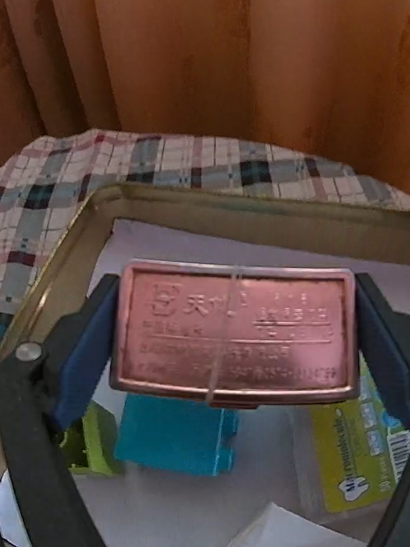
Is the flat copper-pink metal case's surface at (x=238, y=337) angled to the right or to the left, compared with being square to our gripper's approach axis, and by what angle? 0 degrees
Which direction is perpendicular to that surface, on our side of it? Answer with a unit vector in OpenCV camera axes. x=-0.06, y=-0.28, z=-0.96
